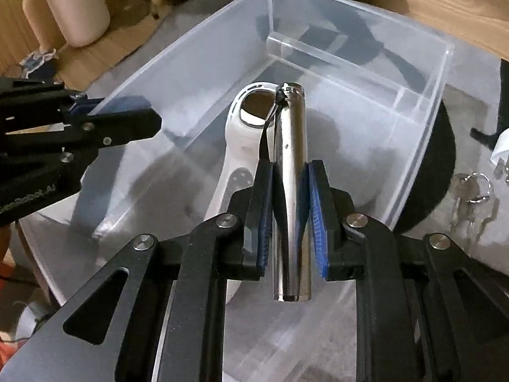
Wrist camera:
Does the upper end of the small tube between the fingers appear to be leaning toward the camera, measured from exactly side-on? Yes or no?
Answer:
no
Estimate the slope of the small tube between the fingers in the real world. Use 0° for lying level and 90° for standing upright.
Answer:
9°
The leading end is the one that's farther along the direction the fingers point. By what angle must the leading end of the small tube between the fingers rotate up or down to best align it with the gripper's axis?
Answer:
turn it down by 44°
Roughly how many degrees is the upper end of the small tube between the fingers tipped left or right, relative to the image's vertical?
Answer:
0°
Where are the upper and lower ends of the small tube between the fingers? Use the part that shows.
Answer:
(291, 83) and (292, 301)
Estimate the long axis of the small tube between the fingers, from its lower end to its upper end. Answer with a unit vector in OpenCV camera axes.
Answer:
(0.05, -0.98, 0.21)
